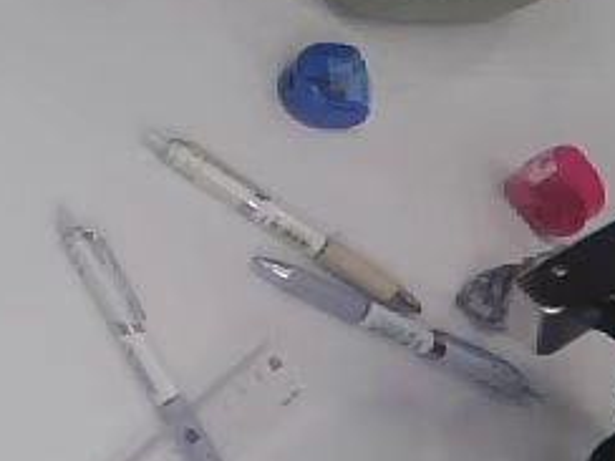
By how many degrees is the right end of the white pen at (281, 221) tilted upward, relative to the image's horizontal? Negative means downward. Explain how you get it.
Ends: right (419, 311); left (148, 133)
Result: -33

